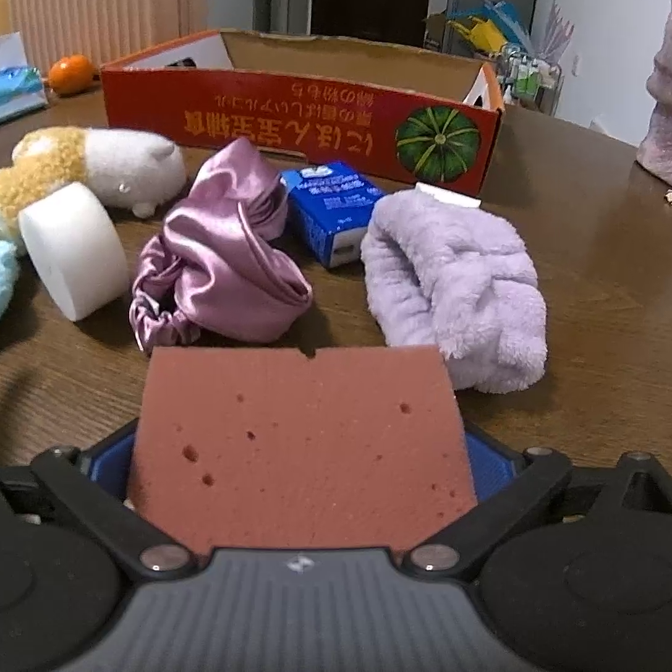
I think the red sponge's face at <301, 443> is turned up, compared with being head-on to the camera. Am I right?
Yes
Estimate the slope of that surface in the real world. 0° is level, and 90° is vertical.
4 degrees
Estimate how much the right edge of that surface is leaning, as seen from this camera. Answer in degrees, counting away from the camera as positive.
4
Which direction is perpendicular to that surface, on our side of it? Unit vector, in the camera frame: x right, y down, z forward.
x=0.12, y=-0.64, z=-0.76
